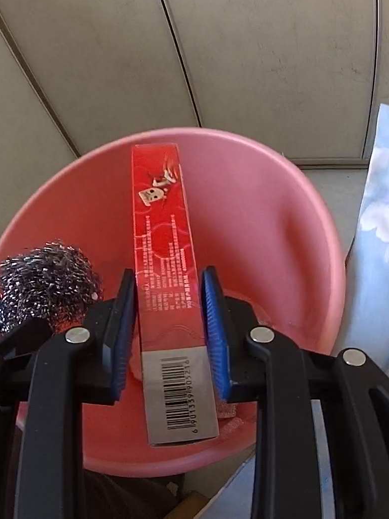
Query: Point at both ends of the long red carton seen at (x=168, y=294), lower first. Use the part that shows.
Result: (x=182, y=443) and (x=155, y=143)
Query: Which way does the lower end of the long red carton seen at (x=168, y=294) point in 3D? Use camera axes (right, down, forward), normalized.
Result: x=0.13, y=0.86, z=-0.48
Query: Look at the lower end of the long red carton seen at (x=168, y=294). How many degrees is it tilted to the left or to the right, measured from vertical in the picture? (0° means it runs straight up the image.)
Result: 5° right
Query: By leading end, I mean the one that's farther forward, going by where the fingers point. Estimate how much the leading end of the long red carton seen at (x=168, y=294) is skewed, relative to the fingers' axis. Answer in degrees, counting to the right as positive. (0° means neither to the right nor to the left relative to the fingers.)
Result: -6
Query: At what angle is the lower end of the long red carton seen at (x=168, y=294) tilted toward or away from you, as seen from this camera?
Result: 30° toward
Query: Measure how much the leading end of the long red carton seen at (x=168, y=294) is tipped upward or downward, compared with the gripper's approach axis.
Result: 34° up
